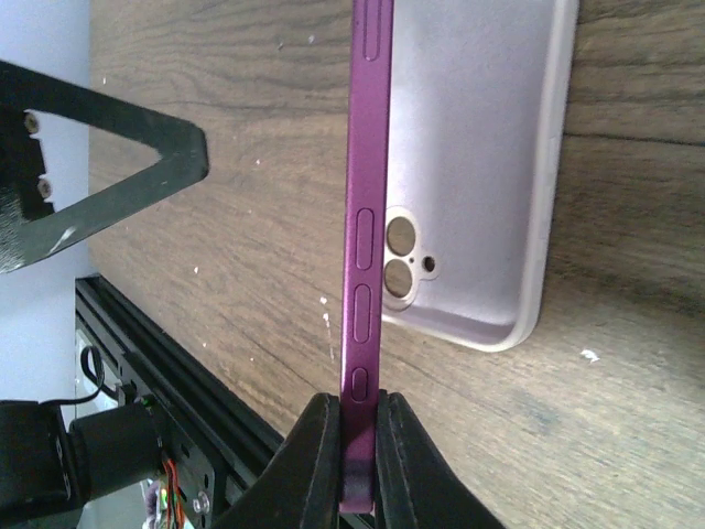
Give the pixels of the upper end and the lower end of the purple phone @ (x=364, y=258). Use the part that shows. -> (x=374, y=0) and (x=354, y=512)
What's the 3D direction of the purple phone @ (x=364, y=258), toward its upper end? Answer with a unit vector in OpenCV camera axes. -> (0.04, -0.99, -0.11)
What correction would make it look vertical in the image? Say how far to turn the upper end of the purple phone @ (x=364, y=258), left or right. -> turn it 2° left
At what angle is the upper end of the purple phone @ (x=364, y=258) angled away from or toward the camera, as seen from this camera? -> 8° toward
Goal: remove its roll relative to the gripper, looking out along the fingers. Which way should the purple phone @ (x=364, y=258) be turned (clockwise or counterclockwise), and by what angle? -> turn it 2° counterclockwise
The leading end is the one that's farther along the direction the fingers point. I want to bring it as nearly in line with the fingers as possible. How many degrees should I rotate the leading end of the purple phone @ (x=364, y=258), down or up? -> turn it 71° down
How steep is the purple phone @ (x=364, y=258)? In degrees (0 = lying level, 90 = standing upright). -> 1°
